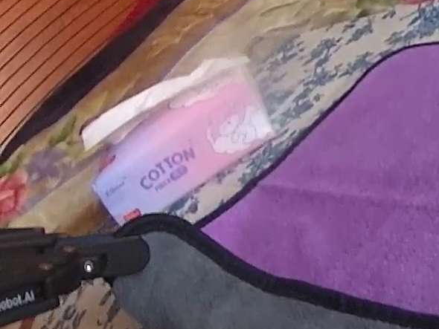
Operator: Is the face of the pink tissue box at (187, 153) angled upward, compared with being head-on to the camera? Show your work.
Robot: Normal (right, down, forward): [0.07, 0.41, -0.91]
Result: no
